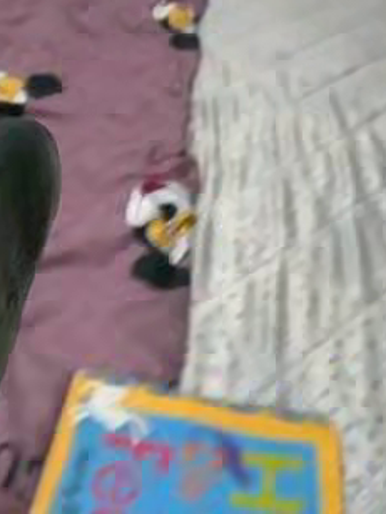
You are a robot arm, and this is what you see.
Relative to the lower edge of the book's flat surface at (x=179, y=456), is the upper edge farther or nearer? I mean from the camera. farther
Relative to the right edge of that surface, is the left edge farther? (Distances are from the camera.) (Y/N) N
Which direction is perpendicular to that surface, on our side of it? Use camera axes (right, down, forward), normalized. (0.17, -0.67, -0.72)
